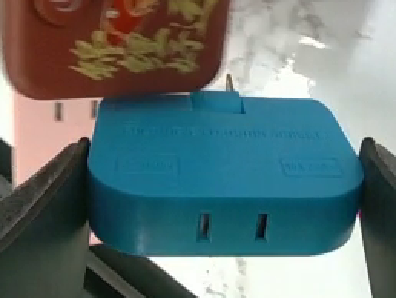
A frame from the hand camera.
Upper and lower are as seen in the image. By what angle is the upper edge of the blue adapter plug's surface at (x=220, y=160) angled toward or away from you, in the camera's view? 58° away from me.
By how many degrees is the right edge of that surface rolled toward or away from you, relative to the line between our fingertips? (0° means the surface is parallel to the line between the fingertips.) 5° away from me.
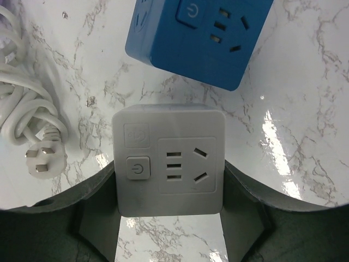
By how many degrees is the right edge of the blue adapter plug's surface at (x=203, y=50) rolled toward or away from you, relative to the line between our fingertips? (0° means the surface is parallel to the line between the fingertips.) 22° away from me.
